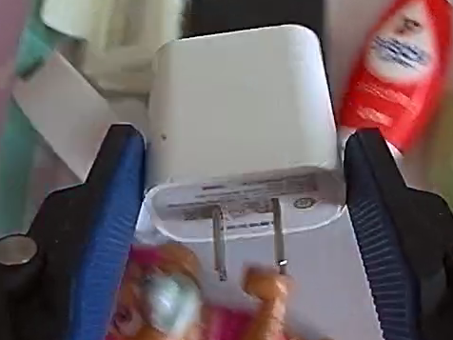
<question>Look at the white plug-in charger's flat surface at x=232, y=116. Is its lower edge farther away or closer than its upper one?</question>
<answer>Closer</answer>
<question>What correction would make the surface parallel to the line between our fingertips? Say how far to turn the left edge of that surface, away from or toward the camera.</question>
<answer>Turn it toward the camera by 5 deg</answer>
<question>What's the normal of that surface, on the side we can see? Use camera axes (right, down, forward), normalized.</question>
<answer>[-0.09, -0.49, -0.87]</answer>
